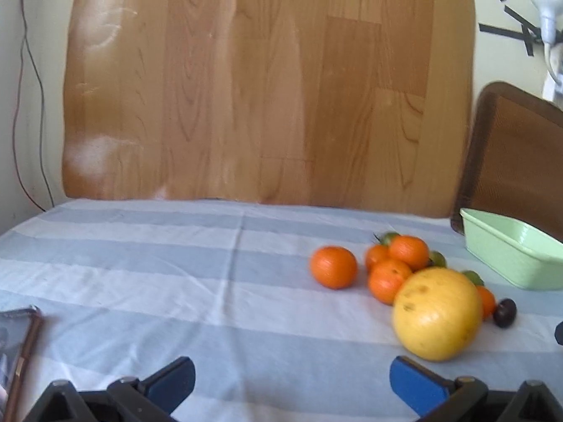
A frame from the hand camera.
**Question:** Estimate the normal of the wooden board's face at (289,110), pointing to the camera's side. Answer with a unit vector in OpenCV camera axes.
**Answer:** x=-0.05, y=0.30, z=-0.95

